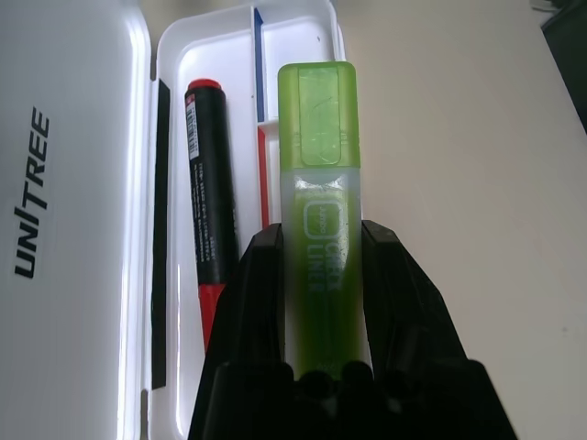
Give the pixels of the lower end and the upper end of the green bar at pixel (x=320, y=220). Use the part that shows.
(x=323, y=378) and (x=316, y=62)
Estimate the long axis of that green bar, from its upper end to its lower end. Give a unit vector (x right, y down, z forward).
(0.02, 1.00, -0.02)
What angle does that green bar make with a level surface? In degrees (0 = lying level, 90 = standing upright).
12 degrees
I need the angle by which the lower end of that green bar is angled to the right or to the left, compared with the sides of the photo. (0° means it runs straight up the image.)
1 degree to the right
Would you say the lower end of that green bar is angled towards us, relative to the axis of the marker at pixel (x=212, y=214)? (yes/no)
no
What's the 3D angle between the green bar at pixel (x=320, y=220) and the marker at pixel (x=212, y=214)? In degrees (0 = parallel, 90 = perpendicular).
13 degrees
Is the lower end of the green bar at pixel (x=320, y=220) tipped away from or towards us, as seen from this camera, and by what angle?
1 degree towards us
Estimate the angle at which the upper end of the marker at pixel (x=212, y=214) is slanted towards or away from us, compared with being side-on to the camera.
17 degrees away from us
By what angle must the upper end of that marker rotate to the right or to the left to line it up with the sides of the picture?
turn it 1 degree to the right
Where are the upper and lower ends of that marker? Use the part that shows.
(x=210, y=79) and (x=214, y=347)
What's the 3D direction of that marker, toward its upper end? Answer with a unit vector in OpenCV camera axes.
(-0.07, -0.97, 0.24)
